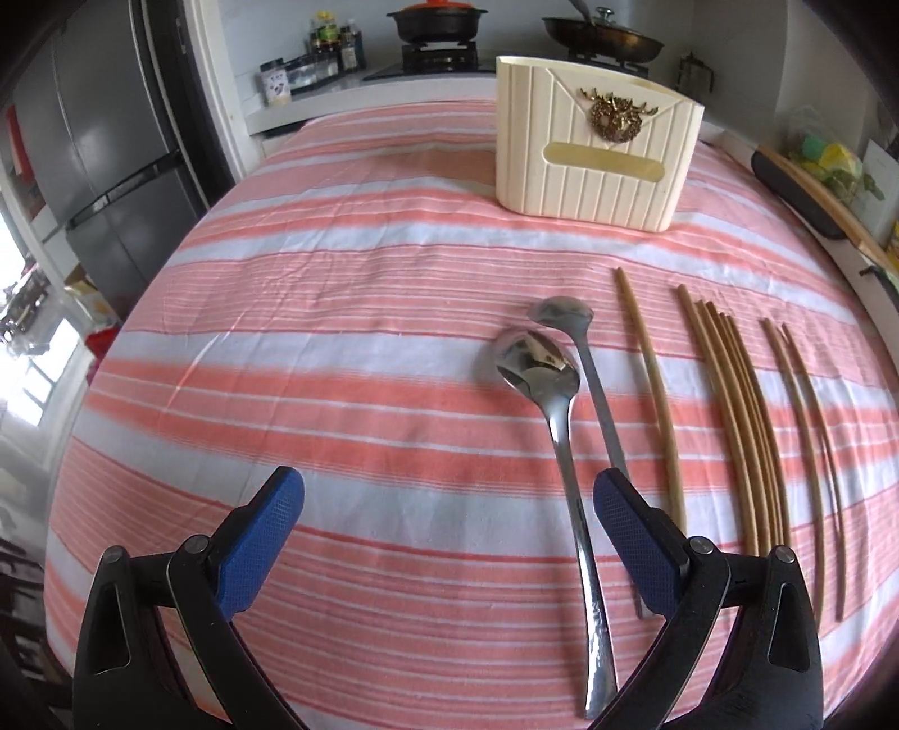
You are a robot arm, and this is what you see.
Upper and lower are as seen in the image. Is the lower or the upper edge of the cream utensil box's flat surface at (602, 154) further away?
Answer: Lower.
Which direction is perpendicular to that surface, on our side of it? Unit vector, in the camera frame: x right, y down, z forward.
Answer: [-0.12, 0.81, -0.57]
